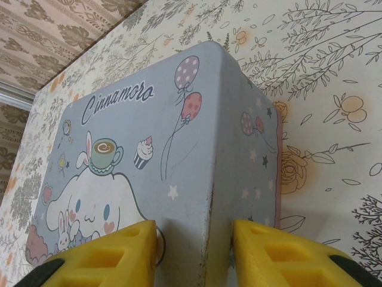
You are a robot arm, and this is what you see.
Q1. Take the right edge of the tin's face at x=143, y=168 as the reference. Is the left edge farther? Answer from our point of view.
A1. yes

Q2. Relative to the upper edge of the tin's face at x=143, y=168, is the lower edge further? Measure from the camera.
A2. no

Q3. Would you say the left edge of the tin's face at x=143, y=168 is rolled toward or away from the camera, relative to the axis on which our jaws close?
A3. away

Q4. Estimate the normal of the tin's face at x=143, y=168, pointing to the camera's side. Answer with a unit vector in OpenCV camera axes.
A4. (-0.63, -0.26, -0.73)

